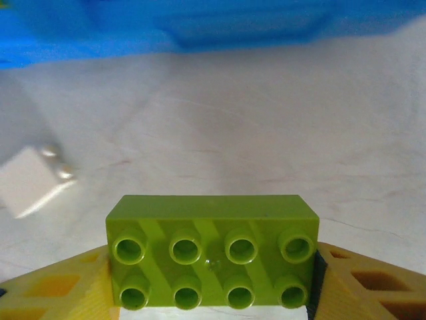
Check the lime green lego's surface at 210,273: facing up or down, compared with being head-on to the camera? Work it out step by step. Normal (right, down, forward): x=0.03, y=0.18, z=-0.98
Result: down
